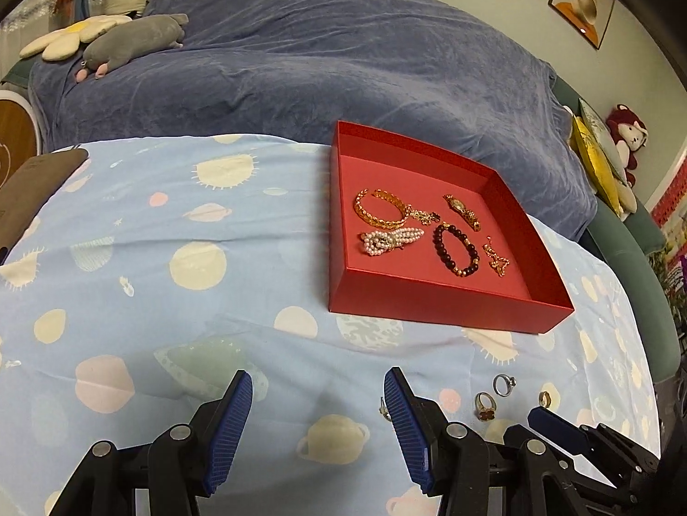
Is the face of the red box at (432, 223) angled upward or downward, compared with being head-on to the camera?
Upward
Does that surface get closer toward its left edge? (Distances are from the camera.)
Yep
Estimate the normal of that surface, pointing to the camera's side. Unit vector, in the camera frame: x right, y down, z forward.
x=0.24, y=-0.64, z=-0.73
